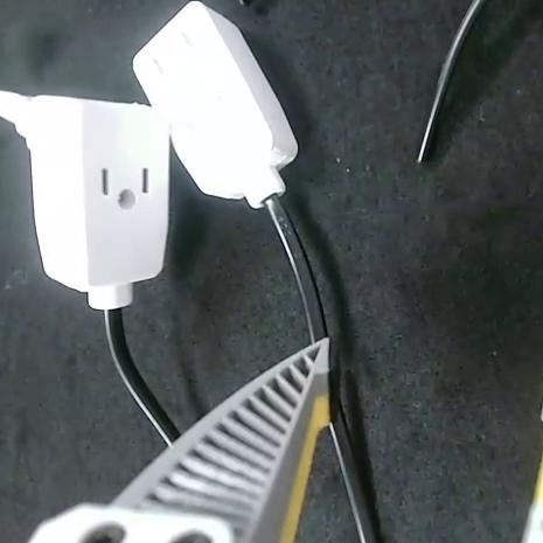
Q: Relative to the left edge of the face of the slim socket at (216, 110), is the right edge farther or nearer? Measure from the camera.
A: Nearer.
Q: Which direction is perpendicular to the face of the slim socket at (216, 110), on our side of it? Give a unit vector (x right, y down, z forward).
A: [-0.43, 0.12, -0.89]
